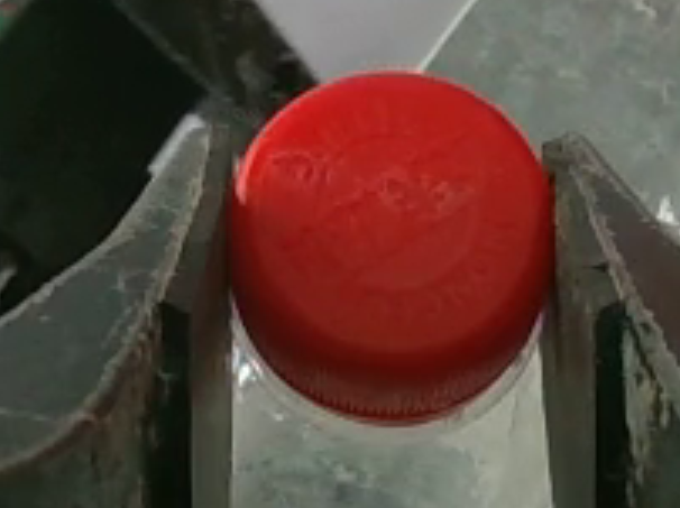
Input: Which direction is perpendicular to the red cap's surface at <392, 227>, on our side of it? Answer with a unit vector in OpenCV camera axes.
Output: (-0.02, -0.28, -0.96)
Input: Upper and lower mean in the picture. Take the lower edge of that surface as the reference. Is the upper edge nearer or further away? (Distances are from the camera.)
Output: further away
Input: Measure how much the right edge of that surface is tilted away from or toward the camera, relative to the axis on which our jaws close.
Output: away by 1 degree
